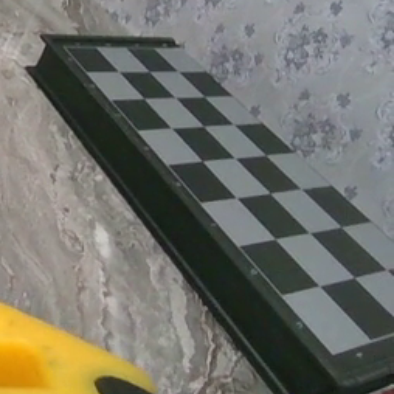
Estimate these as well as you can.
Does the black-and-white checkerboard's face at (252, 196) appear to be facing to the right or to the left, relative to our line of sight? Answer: Right.
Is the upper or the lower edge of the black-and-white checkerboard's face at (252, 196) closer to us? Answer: Lower.
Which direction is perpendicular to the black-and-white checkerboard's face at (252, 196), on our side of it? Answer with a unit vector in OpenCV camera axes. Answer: (0.51, -0.68, -0.53)
